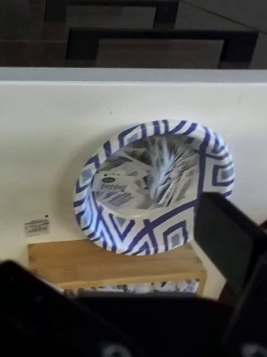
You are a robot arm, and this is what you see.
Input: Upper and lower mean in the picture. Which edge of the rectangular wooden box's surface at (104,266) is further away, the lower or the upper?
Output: Upper
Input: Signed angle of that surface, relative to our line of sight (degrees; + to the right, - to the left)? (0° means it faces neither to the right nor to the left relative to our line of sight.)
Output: 6
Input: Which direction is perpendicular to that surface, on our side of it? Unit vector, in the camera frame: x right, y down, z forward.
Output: (0.10, -0.83, -0.55)
